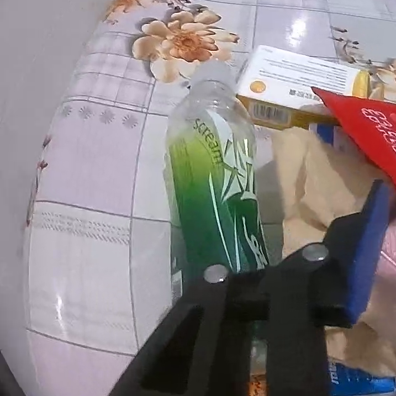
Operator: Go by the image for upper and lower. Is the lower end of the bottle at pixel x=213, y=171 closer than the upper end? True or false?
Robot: True.
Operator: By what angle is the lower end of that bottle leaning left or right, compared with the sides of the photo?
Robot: Right by 5 degrees.
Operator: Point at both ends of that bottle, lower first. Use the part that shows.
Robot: x=231, y=281 and x=211, y=60
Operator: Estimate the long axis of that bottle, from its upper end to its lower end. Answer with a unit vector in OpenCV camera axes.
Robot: x=0.05, y=0.89, z=-0.45
